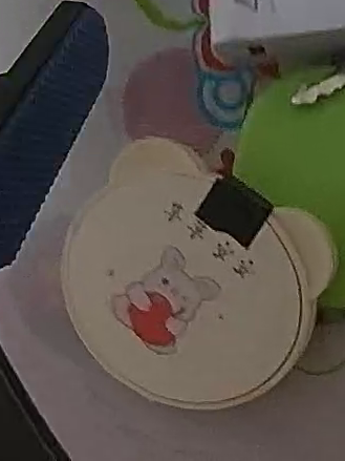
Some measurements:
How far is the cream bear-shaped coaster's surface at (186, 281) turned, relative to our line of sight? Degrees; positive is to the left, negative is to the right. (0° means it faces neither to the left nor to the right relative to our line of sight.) 22
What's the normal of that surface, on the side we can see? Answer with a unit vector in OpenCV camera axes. (-0.39, 0.06, -0.92)
